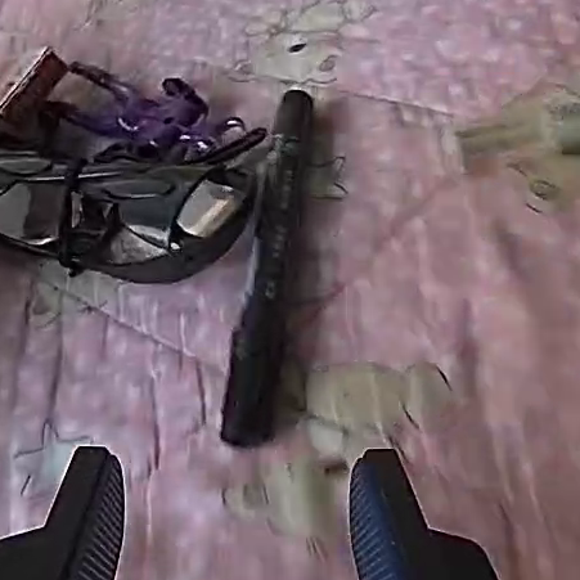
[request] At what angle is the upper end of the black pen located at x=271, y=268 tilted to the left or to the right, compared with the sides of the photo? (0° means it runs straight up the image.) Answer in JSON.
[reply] {"direction": "right", "degrees": 9}
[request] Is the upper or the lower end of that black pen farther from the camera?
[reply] Upper.
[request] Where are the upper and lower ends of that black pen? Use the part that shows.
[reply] x=299, y=90 and x=242, y=447
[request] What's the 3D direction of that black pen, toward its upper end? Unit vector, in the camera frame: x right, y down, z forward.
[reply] (0.12, -0.84, 0.54)
